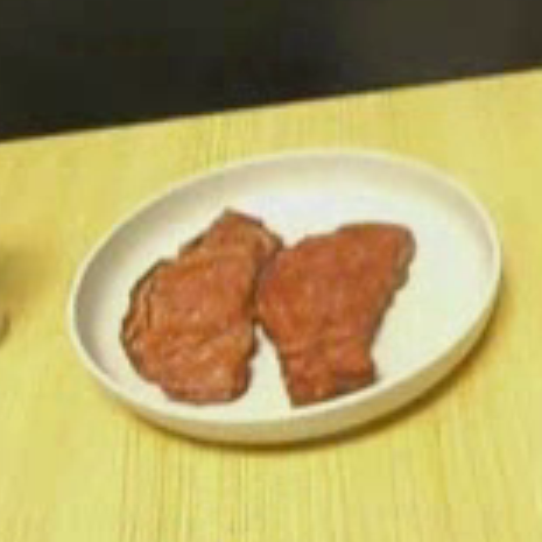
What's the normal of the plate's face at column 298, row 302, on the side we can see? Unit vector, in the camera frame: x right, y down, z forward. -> x=-0.19, y=-0.74, z=-0.65
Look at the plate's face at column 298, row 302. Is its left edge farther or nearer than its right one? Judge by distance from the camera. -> farther
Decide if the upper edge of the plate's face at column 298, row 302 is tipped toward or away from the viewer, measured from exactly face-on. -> away
